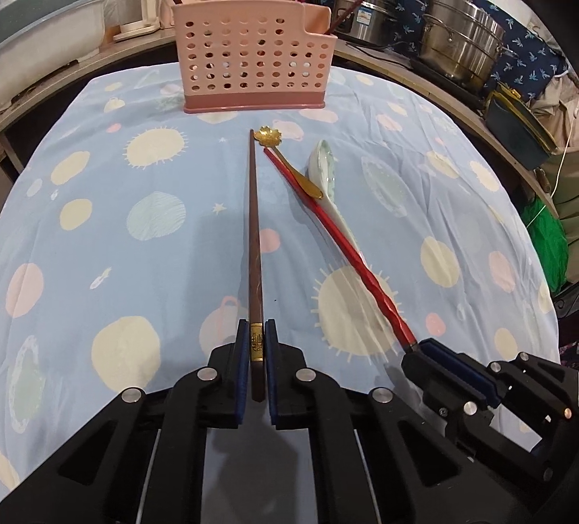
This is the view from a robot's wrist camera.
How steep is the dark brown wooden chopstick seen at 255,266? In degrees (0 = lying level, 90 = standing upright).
4°

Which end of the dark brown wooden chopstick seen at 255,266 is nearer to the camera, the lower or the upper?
lower

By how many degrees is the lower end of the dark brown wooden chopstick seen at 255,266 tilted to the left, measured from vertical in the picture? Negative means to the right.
-2

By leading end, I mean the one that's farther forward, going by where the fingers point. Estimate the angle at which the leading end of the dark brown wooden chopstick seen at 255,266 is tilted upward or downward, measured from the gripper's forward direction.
up by 41°

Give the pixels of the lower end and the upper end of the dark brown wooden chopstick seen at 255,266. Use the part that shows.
258,402 and 251,129

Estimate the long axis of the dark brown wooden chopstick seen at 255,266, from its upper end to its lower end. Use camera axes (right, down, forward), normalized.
(0.10, 0.84, -0.54)

